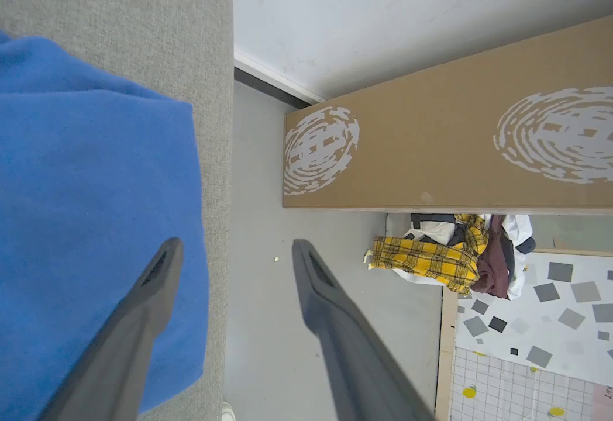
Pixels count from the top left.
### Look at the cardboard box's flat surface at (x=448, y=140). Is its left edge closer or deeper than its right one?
deeper

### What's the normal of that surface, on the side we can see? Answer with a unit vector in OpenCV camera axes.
x=-0.59, y=-0.05, z=-0.81

